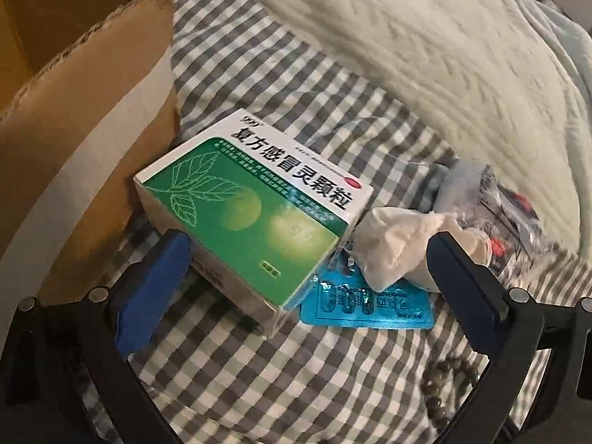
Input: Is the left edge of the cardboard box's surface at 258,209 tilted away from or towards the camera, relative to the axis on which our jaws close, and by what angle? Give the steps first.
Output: Normal (right, down, forward): x=0.07, y=-0.52, z=-0.85
Line between the fingertips: x=1.00, y=0.01, z=-0.03
Result: towards by 5 deg
